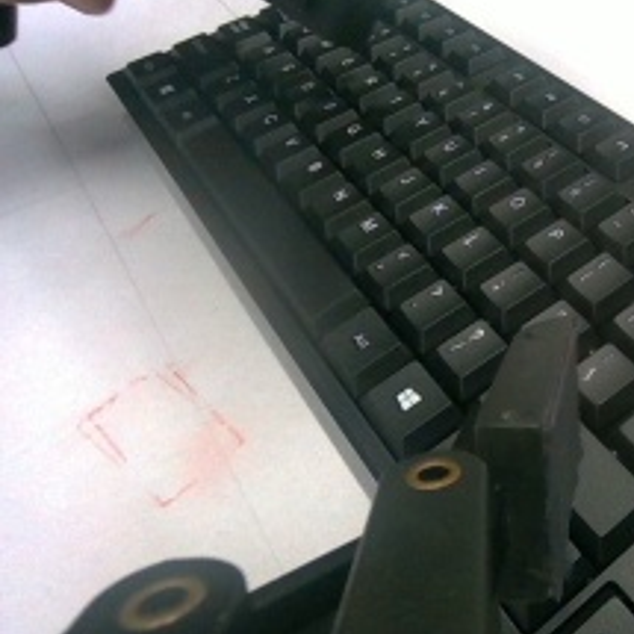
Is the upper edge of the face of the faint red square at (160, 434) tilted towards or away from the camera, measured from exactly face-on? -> away
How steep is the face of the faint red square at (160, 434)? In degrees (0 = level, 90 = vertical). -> 0°
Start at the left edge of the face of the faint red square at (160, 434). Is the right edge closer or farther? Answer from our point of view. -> closer
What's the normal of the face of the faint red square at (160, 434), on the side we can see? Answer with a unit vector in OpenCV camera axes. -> (-0.36, -0.63, -0.69)
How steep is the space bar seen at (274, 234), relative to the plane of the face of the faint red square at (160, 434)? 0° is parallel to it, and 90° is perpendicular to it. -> 1°
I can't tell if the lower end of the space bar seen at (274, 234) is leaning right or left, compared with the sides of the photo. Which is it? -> right
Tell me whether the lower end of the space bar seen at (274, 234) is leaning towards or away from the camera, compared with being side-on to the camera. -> towards
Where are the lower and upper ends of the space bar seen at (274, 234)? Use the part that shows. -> (340, 324) and (199, 132)
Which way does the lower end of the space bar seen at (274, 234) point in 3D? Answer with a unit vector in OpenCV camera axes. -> (0.36, 0.57, -0.74)
